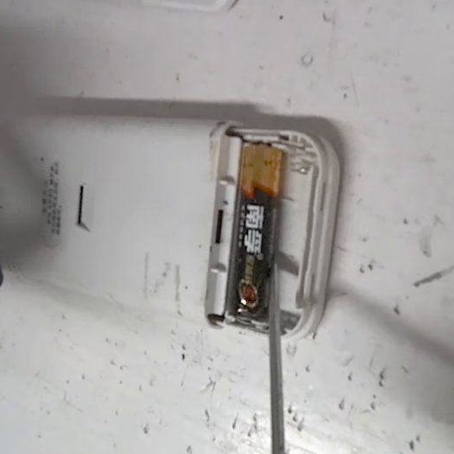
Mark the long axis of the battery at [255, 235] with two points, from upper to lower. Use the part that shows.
[265, 143] and [245, 323]

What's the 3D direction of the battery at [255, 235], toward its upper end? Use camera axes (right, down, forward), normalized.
x=0.12, y=-0.99, z=0.01

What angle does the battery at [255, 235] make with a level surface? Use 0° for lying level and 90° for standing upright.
0 deg.

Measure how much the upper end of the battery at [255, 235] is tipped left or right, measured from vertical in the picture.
Right by 6 deg.

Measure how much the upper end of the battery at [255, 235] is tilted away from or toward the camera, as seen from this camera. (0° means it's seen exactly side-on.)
0 deg.

